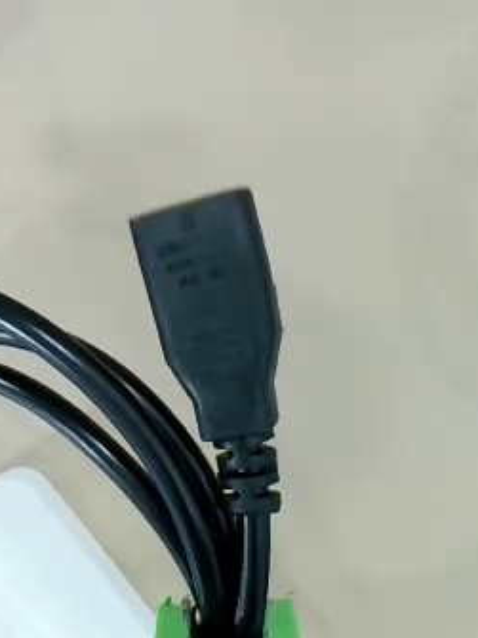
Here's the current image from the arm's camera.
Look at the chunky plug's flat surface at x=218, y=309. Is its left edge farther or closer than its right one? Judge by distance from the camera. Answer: farther
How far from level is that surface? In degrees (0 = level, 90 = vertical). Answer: 11°
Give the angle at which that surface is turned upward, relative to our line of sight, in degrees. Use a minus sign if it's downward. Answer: -8
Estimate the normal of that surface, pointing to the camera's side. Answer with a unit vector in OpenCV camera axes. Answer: x=-0.11, y=0.15, z=-0.98
